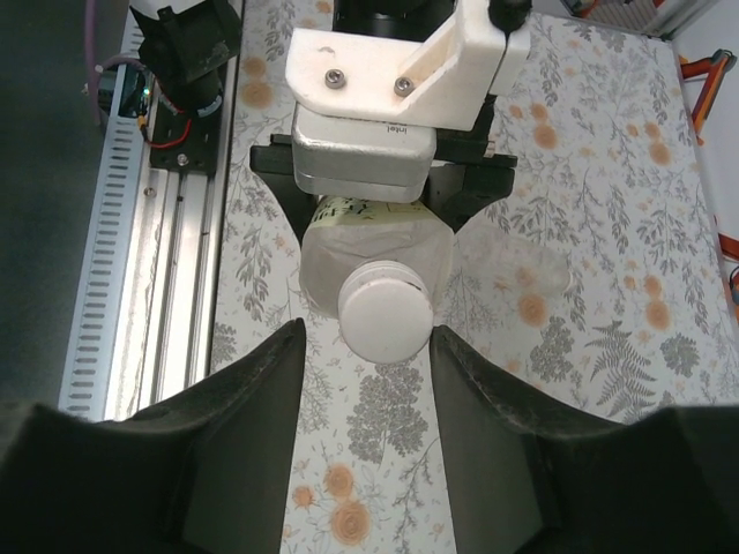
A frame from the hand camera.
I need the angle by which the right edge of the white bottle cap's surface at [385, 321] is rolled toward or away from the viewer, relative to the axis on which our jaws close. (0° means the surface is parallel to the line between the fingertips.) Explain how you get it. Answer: Normal (right, down, forward): [0.05, 0.33, -0.94]
Line between the fingertips: [1.00, 0.00, -0.01]
Result: 3 deg away from the viewer
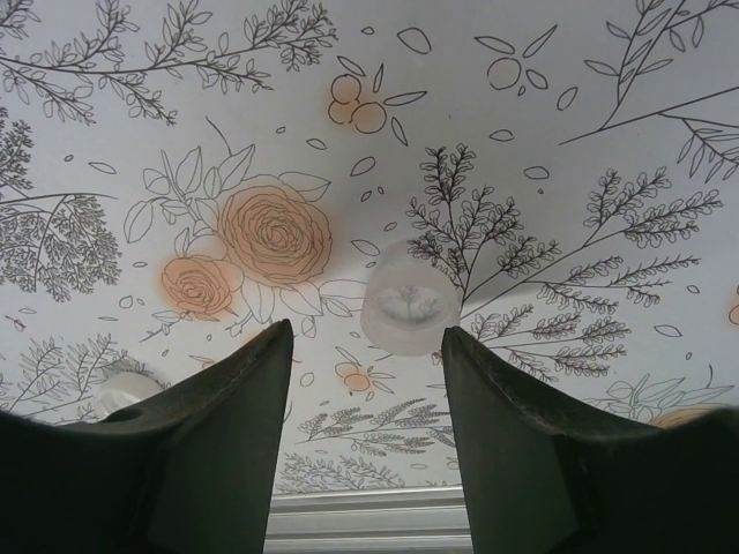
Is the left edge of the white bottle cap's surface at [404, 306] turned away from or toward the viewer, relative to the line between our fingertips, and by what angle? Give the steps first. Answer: Normal (right, down, forward): [-0.14, 0.57, -0.81]
Line between the fingertips: [1.00, 0.00, -0.01]
Result: 7 deg away from the viewer
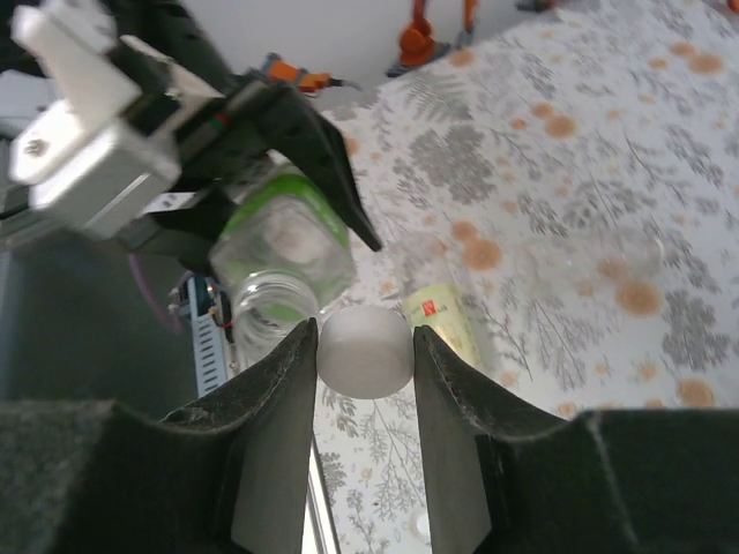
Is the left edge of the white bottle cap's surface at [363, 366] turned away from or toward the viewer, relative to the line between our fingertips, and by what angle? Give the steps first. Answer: Normal (right, down, forward): [-0.02, 0.51, -0.86]
Line between the fingertips: [1.00, 0.00, -0.01]
Result: 1 deg away from the viewer
